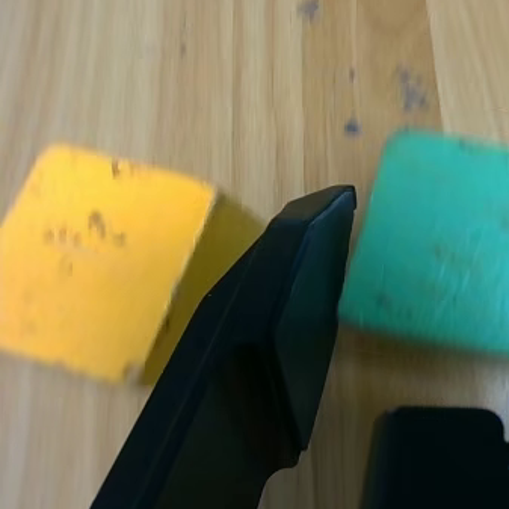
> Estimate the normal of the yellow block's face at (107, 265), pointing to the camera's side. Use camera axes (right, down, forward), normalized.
[-0.32, -0.26, -0.91]
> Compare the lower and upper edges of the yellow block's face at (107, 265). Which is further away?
upper
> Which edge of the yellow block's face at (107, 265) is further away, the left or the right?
left
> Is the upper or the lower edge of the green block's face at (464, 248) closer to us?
lower
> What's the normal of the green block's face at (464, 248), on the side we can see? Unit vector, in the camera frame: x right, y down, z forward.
[-0.36, -0.22, -0.91]
